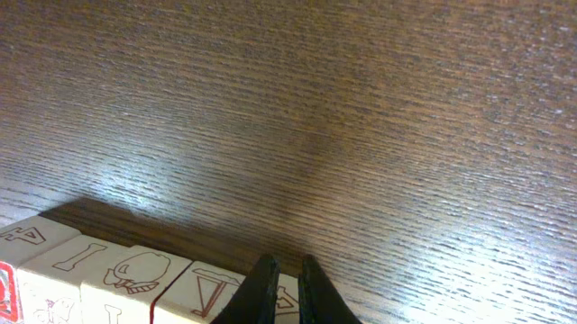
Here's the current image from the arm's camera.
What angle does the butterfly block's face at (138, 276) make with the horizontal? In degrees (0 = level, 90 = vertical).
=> 89 degrees.
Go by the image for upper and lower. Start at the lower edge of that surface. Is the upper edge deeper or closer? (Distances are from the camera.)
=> Deeper.
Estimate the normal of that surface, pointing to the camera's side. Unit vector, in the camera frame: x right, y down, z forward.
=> [0.11, -0.96, -0.27]
